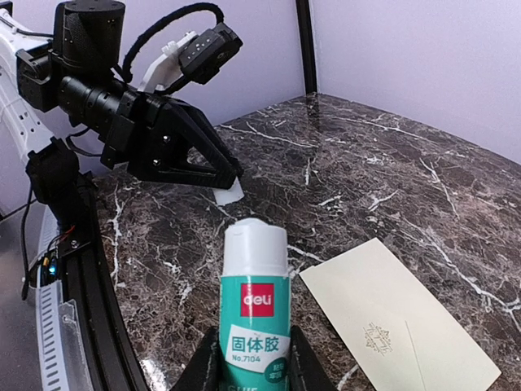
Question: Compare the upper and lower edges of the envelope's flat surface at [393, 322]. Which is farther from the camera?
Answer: Upper.

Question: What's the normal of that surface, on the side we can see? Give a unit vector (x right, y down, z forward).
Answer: [-0.13, -0.80, -0.59]

